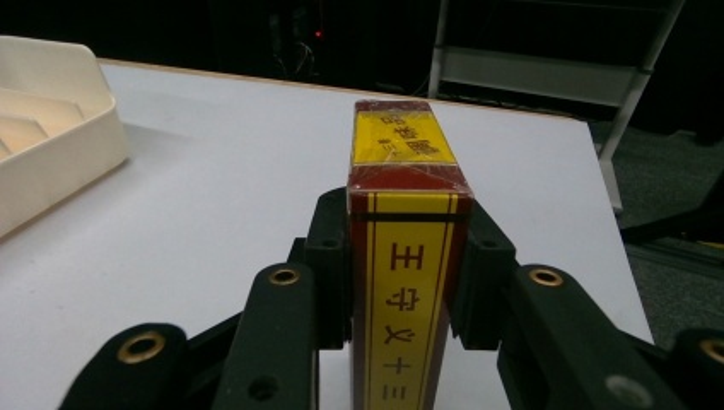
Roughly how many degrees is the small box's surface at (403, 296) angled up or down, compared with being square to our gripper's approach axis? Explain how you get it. Normal (right, down, forward): x=0.01, y=0.39, z=-0.92
Fingers: x=-0.02, y=-0.35, z=0.94
Result: Down by 3 degrees.
